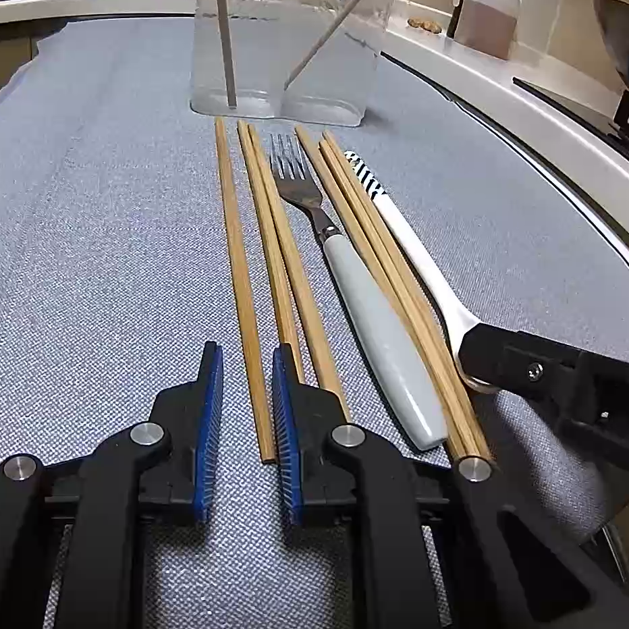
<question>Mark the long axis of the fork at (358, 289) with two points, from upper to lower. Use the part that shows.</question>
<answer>(269, 137) and (437, 444)</answer>
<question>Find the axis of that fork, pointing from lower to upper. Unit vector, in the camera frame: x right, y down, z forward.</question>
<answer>[-0.29, -0.71, 0.64]</answer>
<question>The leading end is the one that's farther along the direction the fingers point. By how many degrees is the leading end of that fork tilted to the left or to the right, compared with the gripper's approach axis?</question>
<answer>11° left.</answer>
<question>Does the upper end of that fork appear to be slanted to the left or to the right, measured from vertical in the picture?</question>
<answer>Left.</answer>
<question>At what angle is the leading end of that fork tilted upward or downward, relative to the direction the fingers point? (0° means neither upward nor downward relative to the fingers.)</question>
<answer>22° up.</answer>
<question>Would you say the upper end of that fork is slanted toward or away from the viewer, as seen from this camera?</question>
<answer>Away.</answer>
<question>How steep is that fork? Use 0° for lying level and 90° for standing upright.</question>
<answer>3°.</answer>
